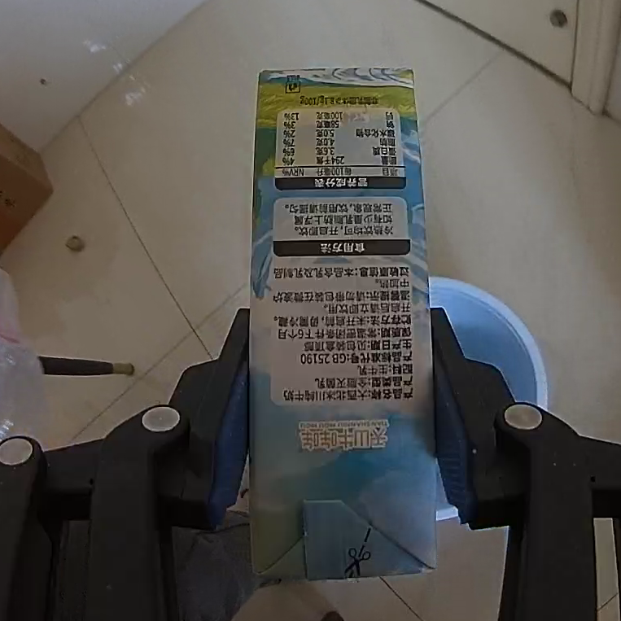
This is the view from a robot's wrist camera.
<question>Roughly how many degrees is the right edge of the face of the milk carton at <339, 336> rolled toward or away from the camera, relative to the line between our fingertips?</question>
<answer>1° away.</answer>
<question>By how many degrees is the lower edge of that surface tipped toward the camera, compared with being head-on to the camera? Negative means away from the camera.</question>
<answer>6</answer>
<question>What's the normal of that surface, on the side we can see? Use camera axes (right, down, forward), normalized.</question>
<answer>[-0.02, -0.15, -0.99]</answer>
